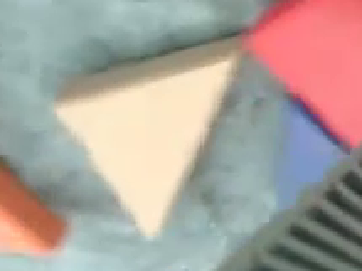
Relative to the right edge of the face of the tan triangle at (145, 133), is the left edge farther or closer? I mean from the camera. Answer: farther
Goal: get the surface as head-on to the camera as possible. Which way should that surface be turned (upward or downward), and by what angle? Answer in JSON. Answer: {"turn": "up", "degrees": 38}
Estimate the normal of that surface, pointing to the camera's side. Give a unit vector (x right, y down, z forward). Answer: [-0.25, 0.59, -0.76]
